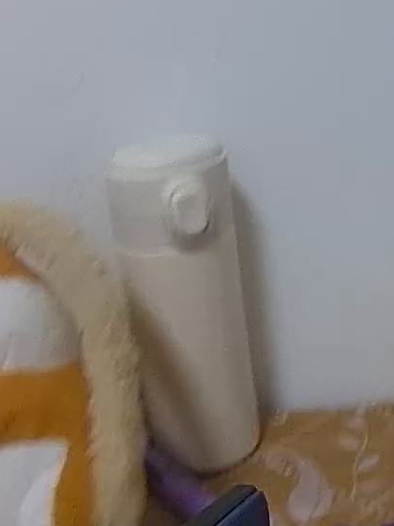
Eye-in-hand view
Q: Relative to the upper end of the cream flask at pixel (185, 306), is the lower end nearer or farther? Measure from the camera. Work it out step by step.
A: Ends: lower (214, 472); upper (165, 138)
Axis, upper to lower (right, down, forward): [0.12, 0.93, 0.35]
Result: farther
